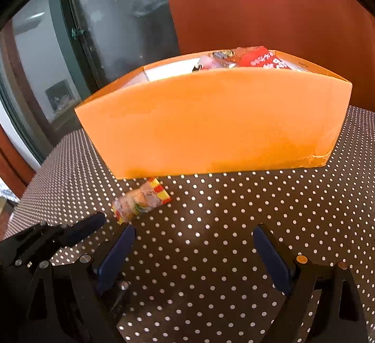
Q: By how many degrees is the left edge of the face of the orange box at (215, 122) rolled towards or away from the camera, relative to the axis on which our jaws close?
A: away by 5°
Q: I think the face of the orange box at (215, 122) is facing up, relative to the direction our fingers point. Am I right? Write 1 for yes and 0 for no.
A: 0
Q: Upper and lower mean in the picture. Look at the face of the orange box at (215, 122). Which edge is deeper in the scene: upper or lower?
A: lower
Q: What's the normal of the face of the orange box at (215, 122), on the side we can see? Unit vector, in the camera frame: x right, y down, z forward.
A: (-0.10, 0.75, -0.65)
